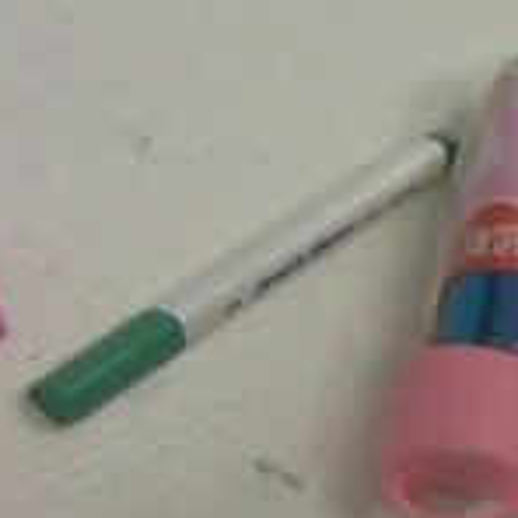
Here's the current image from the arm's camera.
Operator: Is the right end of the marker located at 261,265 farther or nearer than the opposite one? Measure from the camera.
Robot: Farther
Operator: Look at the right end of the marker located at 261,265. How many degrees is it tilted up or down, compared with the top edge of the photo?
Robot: 34° up
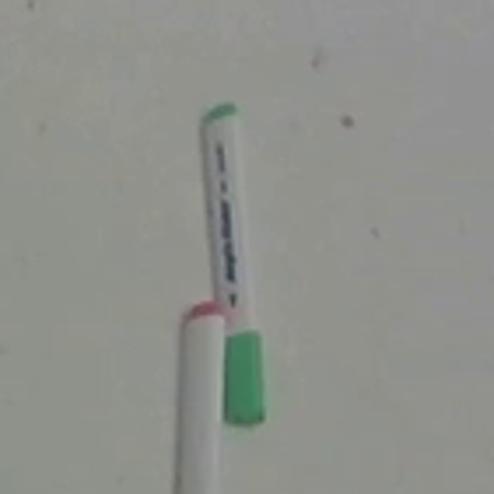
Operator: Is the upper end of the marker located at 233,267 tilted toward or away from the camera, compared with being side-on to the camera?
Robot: Away
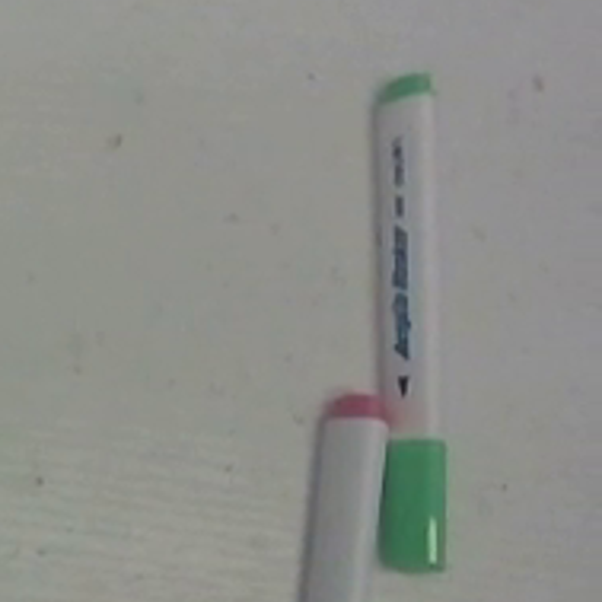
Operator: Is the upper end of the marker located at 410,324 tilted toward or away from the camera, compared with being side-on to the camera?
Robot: Away
